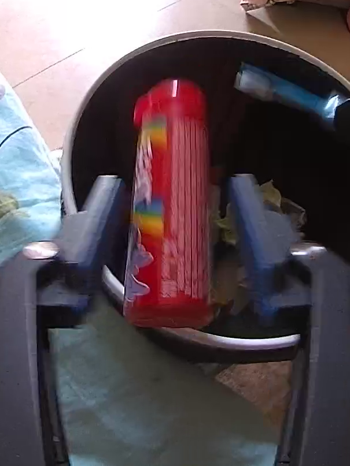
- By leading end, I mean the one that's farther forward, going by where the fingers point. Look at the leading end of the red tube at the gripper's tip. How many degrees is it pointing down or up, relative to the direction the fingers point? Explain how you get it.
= Ends: upper <173, 78>; lower <175, 328>
Axis, lower to upper (right, down, forward): x=-0.01, y=-0.93, z=0.37
Fingers: x=-0.02, y=-0.61, z=0.79
Result: up by 31 degrees
